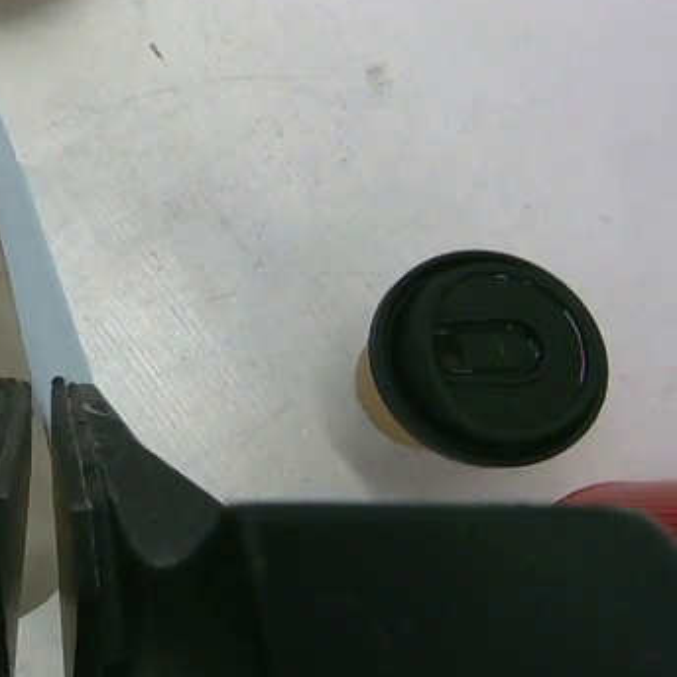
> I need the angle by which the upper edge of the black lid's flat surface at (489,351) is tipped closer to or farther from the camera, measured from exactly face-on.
farther from the camera by 14°
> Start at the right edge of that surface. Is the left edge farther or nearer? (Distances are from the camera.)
nearer
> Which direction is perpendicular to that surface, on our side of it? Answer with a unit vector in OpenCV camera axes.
(0.26, -0.23, -0.94)
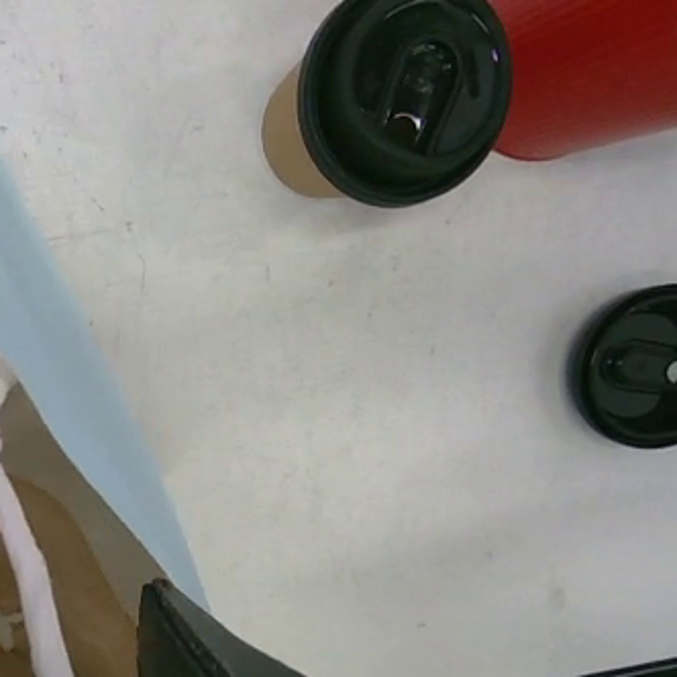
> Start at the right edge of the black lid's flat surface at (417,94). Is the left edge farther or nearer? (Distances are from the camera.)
nearer
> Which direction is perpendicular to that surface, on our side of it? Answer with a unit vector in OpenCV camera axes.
(0.45, 0.05, -0.89)
